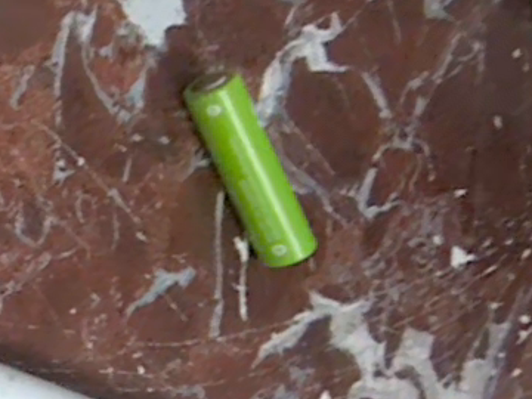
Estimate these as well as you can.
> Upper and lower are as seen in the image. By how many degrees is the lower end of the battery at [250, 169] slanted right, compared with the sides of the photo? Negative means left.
25
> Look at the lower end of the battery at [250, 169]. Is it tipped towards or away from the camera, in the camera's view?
Away
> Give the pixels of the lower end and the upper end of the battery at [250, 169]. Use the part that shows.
[294, 264] and [207, 78]
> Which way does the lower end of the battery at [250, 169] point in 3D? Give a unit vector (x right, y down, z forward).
[0.35, 0.83, 0.44]
